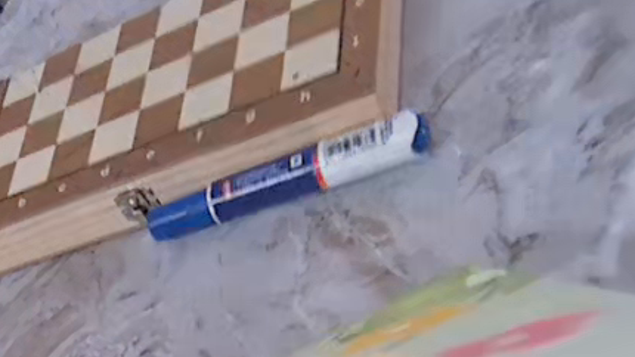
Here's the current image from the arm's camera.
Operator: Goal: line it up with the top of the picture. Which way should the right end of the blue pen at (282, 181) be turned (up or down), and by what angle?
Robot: turn it down by 20 degrees
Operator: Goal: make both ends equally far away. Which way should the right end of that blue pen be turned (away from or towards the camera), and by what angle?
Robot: turn it away from the camera by 21 degrees
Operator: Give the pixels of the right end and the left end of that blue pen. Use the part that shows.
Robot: (429, 129) and (148, 229)
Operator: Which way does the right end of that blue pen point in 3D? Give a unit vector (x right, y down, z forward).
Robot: (0.91, -0.27, -0.33)
